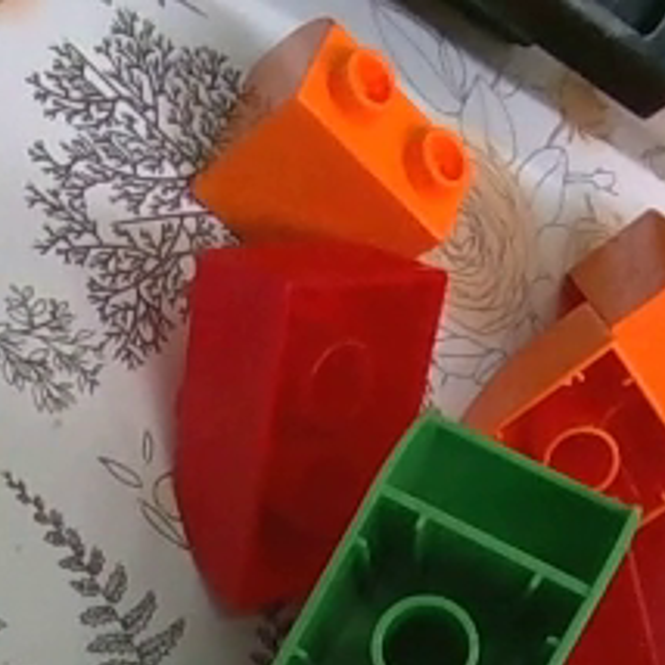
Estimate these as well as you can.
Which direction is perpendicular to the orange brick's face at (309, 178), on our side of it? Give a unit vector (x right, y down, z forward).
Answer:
x=-0.35, y=0.67, z=-0.66
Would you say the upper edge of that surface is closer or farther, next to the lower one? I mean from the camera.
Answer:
Closer
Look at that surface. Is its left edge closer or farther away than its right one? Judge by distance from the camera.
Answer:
Farther away
